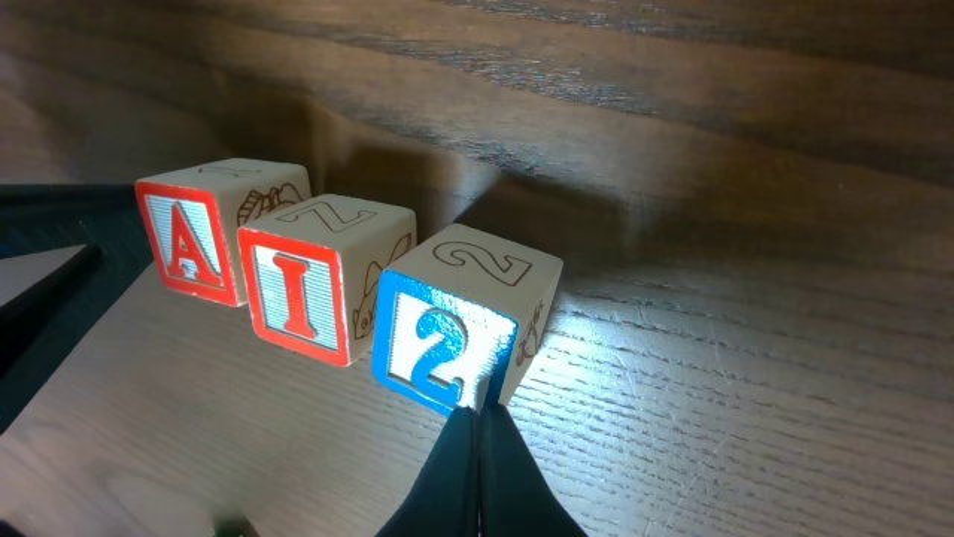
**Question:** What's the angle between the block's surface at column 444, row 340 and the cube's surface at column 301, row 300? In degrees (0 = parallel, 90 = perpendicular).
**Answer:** 3 deg

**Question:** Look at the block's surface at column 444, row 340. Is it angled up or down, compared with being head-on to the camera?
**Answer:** down

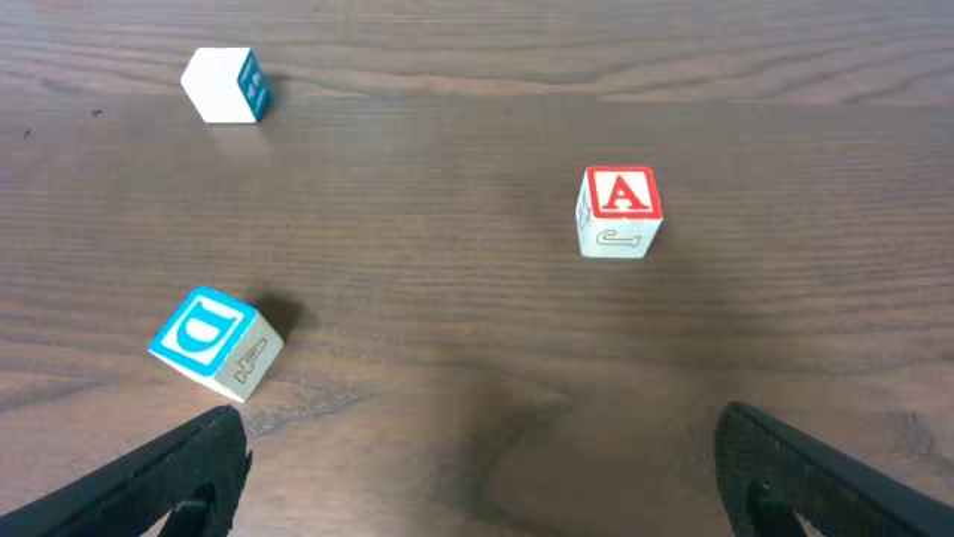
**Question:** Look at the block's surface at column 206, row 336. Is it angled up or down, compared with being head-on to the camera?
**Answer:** up

